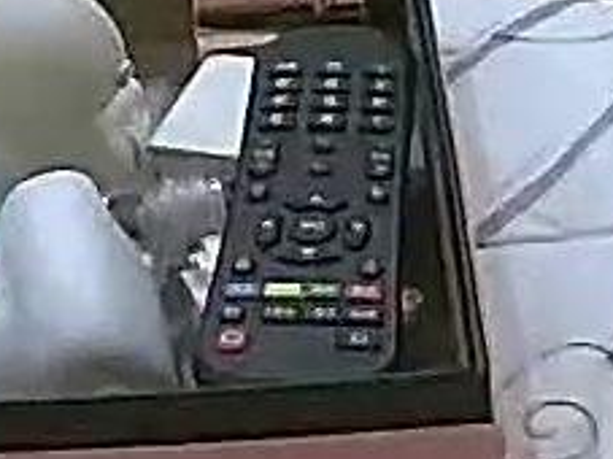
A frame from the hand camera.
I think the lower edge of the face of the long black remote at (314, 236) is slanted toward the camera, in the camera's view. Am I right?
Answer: yes
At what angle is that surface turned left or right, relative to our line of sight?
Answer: left by 4 degrees
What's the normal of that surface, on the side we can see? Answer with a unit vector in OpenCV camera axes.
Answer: x=-0.04, y=-0.80, z=-0.59
